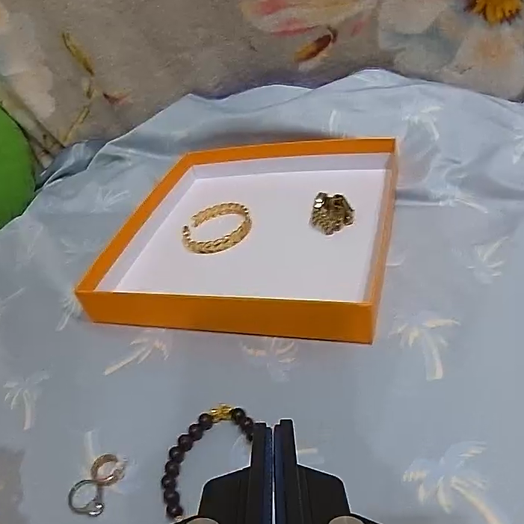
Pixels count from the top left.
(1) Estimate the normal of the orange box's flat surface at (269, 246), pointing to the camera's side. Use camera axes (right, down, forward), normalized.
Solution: x=-0.23, y=-0.76, z=-0.61
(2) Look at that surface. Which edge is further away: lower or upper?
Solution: Upper
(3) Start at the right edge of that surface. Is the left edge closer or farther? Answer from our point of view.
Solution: Farther
